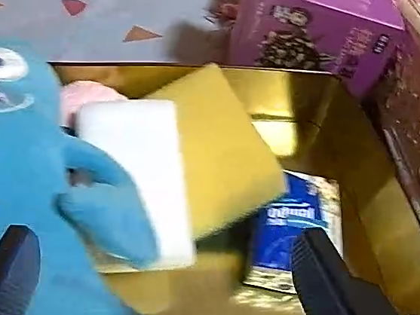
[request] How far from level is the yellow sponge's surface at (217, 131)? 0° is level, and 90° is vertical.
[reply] 12°
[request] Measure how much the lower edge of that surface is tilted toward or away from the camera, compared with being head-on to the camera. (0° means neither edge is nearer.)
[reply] toward by 36°
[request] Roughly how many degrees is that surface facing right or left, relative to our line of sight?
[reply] 0°
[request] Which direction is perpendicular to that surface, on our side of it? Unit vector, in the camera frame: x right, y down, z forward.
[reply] [-0.01, -0.54, -0.84]
